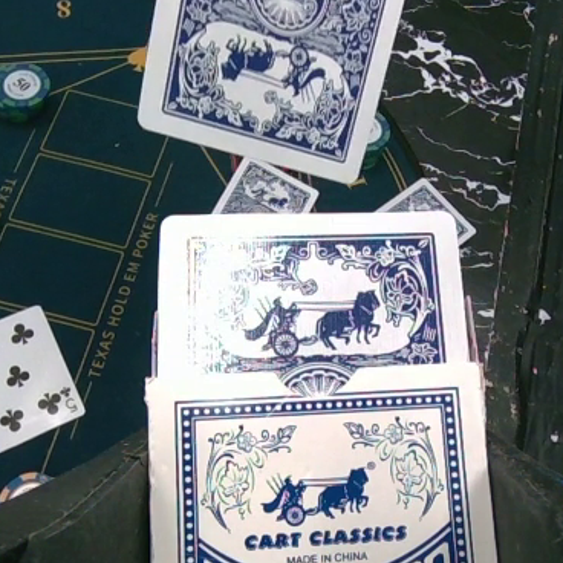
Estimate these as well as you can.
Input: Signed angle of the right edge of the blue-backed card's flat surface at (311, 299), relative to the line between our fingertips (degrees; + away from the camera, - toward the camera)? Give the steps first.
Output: Normal (right, down, forward): (-0.03, -0.39, -0.92)
Line between the fingertips: (1.00, 0.00, -0.08)
Result: 2
